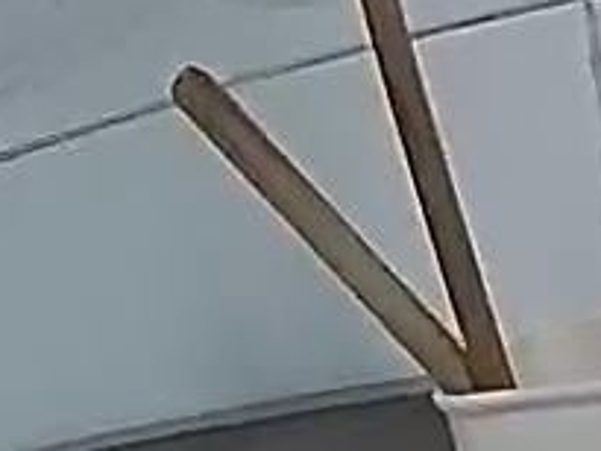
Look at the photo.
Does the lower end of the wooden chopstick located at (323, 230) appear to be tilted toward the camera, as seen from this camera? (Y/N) N
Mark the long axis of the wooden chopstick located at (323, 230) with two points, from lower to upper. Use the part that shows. (469, 389) and (179, 72)
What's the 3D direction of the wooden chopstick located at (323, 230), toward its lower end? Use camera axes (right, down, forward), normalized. x=0.67, y=0.73, z=0.14
